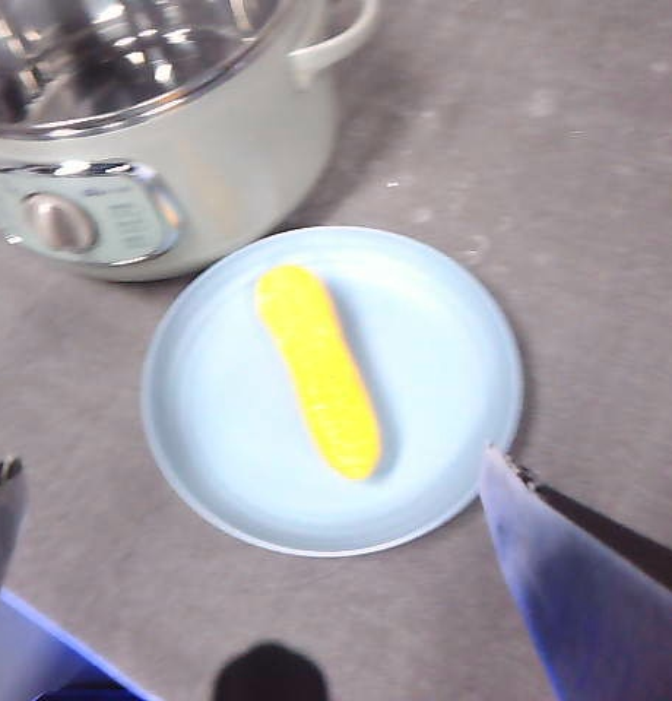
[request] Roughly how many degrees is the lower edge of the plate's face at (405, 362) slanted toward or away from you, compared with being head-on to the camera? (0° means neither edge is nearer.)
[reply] Toward me by 30 degrees
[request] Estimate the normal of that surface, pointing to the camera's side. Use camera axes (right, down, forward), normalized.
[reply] (-0.08, -0.52, -0.85)
